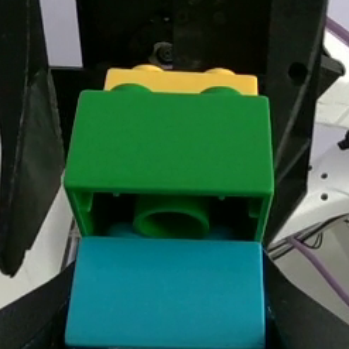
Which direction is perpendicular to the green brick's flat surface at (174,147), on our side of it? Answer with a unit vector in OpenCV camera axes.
(-0.01, -0.59, -0.81)
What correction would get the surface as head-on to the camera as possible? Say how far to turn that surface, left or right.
turn it right by 1°
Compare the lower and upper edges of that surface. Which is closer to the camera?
lower
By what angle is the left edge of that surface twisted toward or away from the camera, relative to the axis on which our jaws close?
toward by 1°
